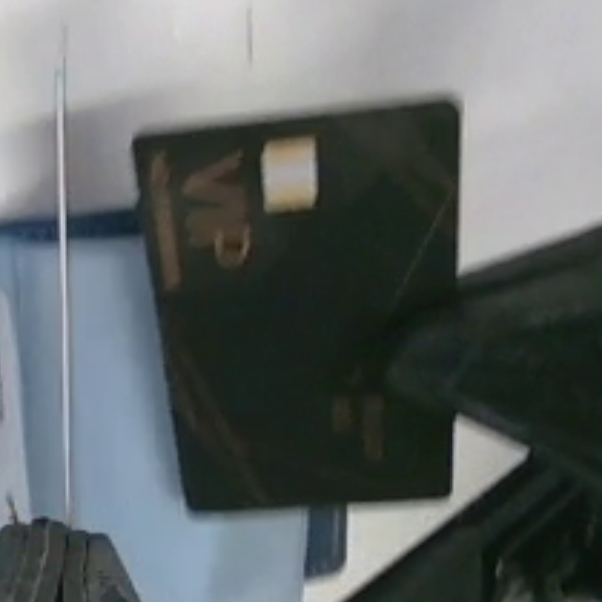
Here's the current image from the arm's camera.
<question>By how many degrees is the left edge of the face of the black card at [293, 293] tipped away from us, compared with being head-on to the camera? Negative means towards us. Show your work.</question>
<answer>Normal (right, down, forward): (0.08, 0.43, -0.90)
Result: -5</answer>
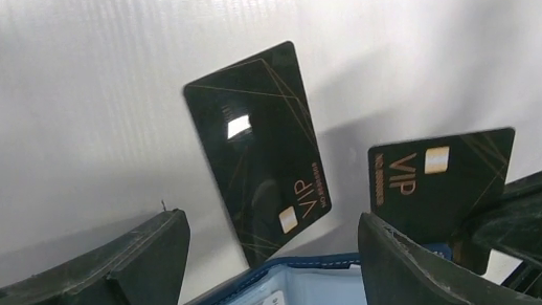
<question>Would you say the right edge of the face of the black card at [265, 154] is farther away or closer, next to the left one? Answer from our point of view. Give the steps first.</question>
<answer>Normal (right, down, forward): (0.60, 0.19, -0.77)
Result: farther away</answer>
